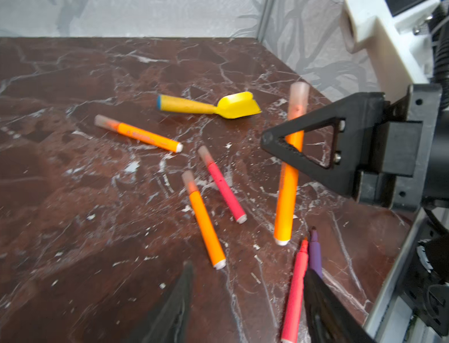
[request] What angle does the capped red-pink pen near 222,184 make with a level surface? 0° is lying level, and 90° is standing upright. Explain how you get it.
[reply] Ends: lower 243,222; upper 200,146
Axis, upper to lower (right, down, forward): [0.47, 0.74, -0.48]
Up: [0.18, -0.61, -0.77]
Result: 0 degrees
